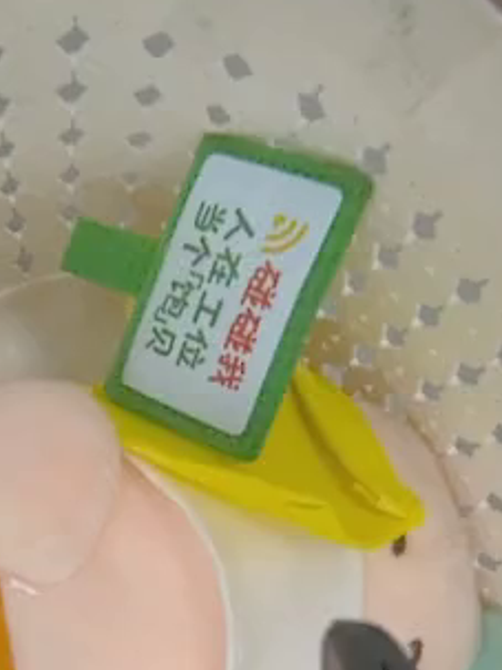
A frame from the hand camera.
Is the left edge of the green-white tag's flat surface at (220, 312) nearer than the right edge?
No.
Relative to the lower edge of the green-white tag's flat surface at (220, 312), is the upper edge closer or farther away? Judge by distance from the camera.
Farther away.
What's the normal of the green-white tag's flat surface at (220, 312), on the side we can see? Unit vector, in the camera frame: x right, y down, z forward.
x=-0.52, y=-0.17, z=-0.84
